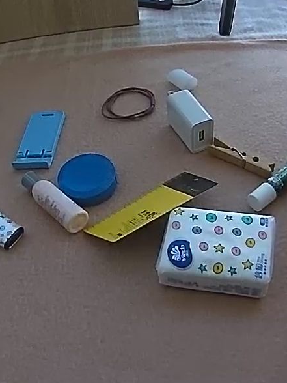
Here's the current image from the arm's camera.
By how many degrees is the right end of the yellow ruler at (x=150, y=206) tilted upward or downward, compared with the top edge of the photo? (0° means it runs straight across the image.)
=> 29 deg up
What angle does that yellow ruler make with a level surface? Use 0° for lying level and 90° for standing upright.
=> 1 deg
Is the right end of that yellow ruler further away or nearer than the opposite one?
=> further away
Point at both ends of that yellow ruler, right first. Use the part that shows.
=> (x=210, y=172) and (x=90, y=240)
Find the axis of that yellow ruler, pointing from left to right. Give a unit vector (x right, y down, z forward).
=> [0.84, -0.46, 0.30]
